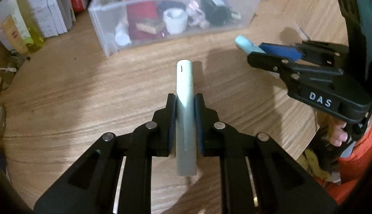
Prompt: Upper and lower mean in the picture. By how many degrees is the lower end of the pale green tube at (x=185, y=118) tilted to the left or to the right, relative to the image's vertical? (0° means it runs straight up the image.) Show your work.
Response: Ends: lower (x=187, y=176); upper (x=184, y=59)
Result: right by 2 deg

